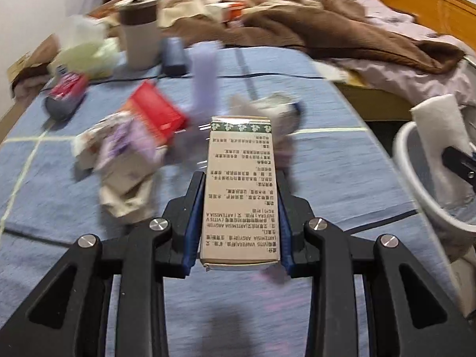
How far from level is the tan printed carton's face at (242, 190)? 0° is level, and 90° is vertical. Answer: 9 degrees.
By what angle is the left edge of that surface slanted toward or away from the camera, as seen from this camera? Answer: 7 degrees toward.
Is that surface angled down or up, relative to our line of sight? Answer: Up.
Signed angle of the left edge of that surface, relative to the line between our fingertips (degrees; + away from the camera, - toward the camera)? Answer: -5
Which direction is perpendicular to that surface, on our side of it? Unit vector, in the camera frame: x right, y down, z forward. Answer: x=0.10, y=-0.48, z=-0.87
